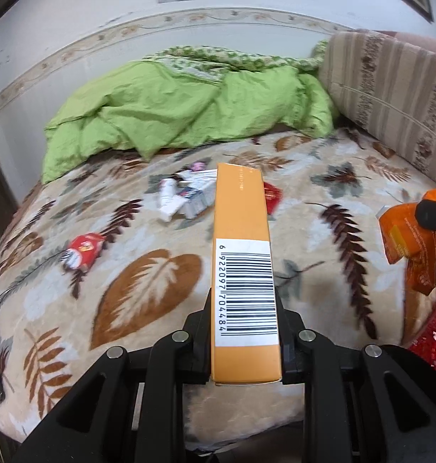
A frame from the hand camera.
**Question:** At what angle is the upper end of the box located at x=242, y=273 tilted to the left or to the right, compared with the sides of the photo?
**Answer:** left by 3 degrees

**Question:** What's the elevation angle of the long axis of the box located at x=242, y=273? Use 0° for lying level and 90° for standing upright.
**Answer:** 18 degrees

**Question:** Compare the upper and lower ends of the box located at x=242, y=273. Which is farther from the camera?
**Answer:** upper

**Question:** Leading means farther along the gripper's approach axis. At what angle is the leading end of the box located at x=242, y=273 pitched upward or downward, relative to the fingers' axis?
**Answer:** up by 45 degrees

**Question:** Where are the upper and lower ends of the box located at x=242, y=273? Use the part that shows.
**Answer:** x=236, y=162 and x=249, y=384

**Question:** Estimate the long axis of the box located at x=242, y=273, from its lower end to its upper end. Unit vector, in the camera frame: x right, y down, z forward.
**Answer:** x=0.00, y=-0.85, z=0.52

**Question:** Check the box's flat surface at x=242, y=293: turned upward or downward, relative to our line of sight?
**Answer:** up

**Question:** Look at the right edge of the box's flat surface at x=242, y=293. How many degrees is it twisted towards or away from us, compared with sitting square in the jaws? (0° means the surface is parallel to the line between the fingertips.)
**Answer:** away by 8 degrees

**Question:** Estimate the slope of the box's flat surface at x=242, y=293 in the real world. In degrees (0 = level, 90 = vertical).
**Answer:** 20 degrees

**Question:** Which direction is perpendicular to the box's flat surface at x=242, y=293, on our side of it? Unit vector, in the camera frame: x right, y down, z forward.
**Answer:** x=0.05, y=-0.52, z=-0.85

